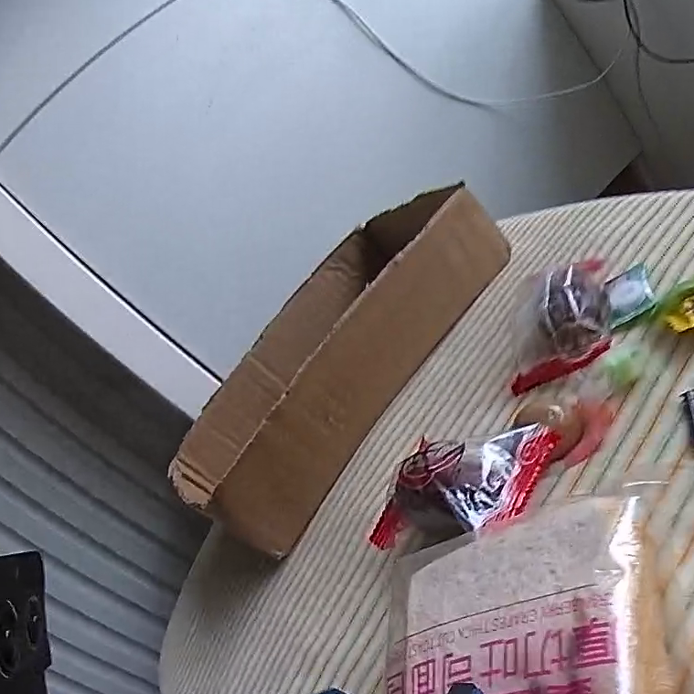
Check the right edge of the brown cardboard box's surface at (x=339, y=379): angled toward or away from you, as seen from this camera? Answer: Away
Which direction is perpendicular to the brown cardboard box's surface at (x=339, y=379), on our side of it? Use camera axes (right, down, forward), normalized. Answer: (0.49, 0.11, -0.86)
